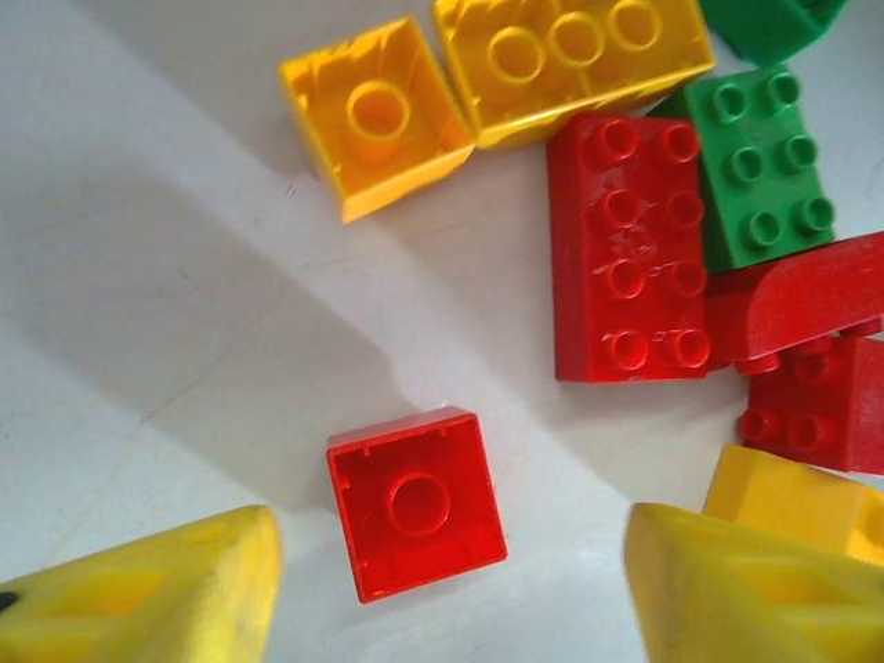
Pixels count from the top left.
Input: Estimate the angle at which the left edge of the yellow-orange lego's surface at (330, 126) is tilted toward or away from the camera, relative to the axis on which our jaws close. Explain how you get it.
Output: Normal (right, down, forward): x=0.18, y=-0.07, z=-0.98
Line between the fingertips: x=1.00, y=-0.02, z=-0.02
Result: 11 degrees toward
